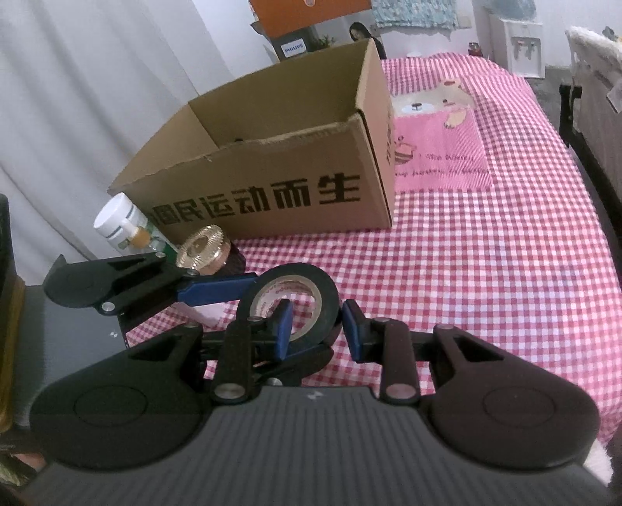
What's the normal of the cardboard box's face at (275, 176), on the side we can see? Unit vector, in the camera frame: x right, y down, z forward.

x=-0.19, y=0.84, z=-0.51

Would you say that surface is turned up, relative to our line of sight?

no

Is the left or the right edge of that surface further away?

left

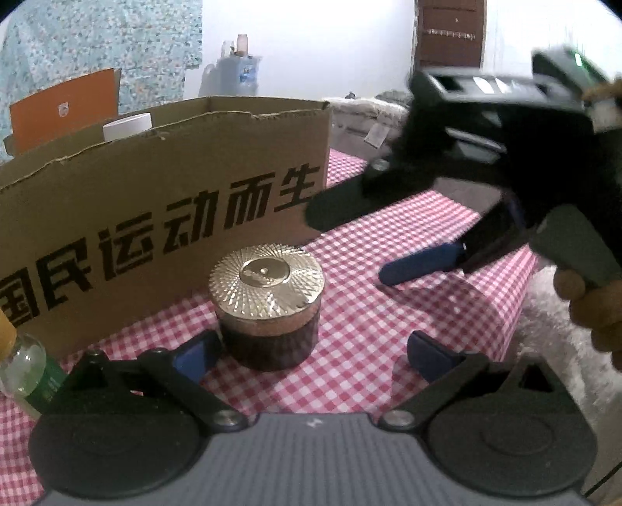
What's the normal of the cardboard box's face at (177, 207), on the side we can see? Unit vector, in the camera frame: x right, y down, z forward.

x=0.66, y=0.48, z=-0.58

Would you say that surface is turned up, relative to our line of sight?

no

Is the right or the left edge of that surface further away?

right

